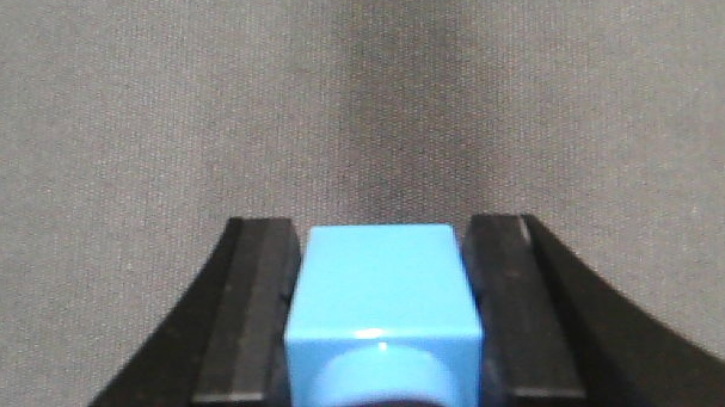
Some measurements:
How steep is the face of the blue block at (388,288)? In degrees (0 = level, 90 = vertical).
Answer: 64 deg
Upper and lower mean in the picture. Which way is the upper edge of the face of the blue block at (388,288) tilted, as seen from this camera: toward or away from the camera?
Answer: away from the camera
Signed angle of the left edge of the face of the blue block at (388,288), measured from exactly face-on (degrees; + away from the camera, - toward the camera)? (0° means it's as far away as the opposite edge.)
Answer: 1
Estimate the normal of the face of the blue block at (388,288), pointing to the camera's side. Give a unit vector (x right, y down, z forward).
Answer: (-0.03, -0.88, -0.47)
